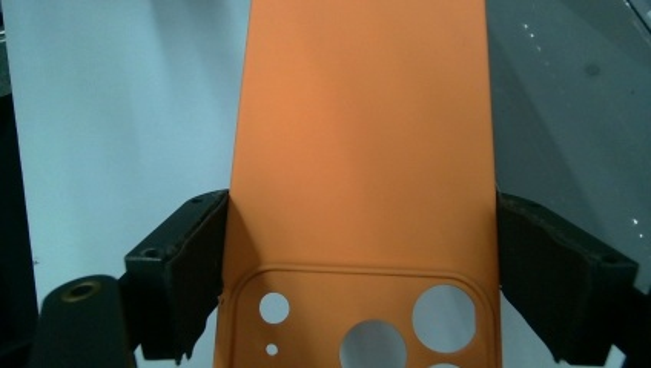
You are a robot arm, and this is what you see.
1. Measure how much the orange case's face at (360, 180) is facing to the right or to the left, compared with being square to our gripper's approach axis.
1° to the left
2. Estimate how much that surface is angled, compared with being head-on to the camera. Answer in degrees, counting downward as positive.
-12
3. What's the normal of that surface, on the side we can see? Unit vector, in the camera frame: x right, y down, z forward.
[-0.01, -0.20, -0.98]
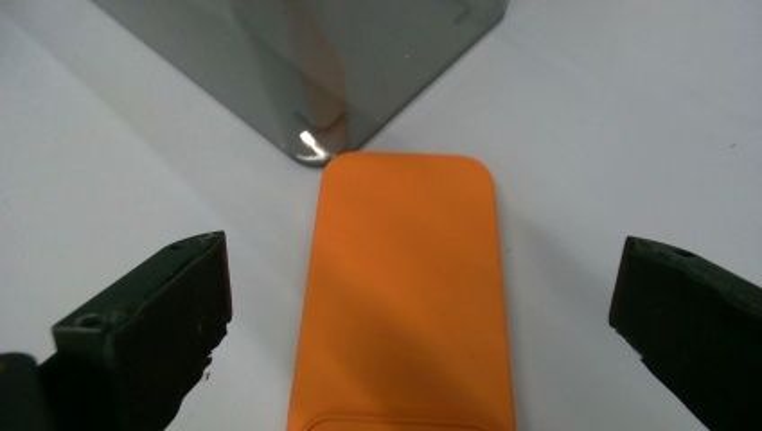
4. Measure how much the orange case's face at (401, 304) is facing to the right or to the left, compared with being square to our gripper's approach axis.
1° to the left
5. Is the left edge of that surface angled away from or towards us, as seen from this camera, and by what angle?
3° towards us
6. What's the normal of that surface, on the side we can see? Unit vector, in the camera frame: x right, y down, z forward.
[0.00, -0.45, -0.89]
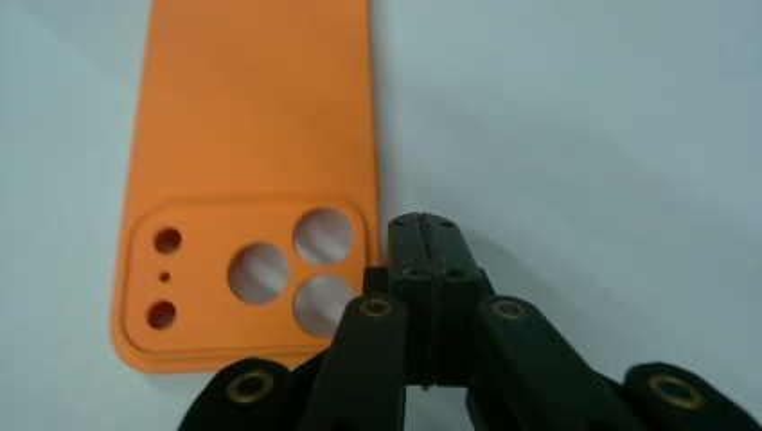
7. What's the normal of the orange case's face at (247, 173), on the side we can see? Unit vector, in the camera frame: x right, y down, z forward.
[0.05, -0.29, -0.95]
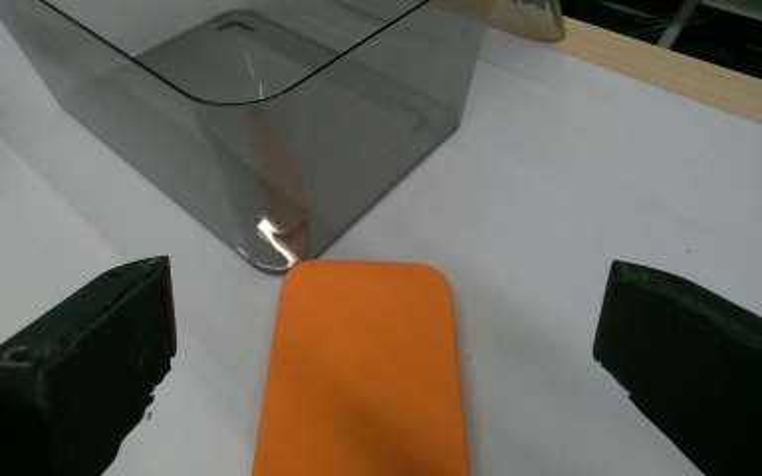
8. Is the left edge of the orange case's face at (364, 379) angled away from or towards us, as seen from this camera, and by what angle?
2° towards us
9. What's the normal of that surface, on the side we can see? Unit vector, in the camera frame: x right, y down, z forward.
[0.06, -0.59, -0.80]
